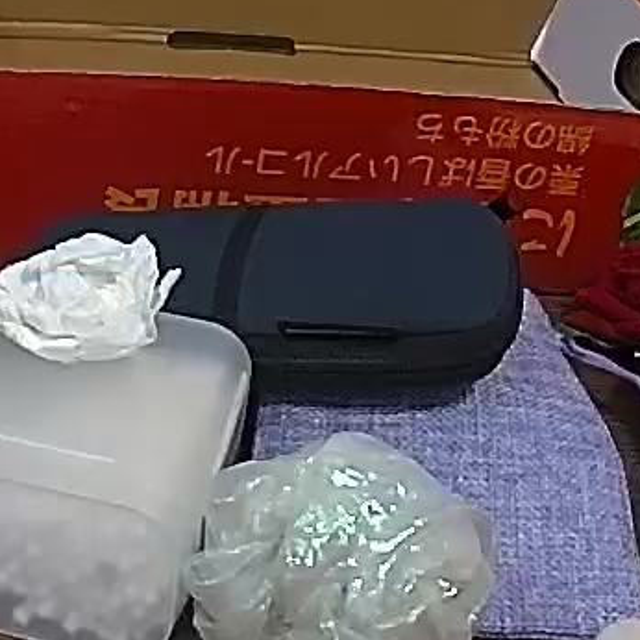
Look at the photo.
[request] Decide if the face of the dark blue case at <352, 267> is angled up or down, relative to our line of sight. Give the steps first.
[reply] Normal (right, down, forward): x=-0.02, y=-0.77, z=-0.64
Result: Up.
